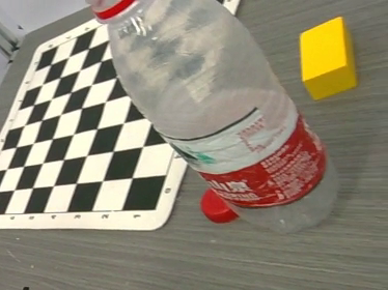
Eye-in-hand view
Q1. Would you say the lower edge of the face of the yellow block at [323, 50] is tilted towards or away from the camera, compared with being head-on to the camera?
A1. towards

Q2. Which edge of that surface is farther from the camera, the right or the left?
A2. left

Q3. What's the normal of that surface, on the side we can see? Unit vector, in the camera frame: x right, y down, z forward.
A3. [-0.48, -0.53, -0.70]

